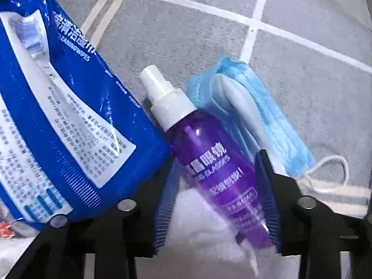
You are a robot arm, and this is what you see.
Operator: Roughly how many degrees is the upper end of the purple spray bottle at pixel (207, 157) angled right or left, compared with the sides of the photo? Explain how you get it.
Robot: Ends: upper (147, 66); lower (272, 243)
Result: 35° left.
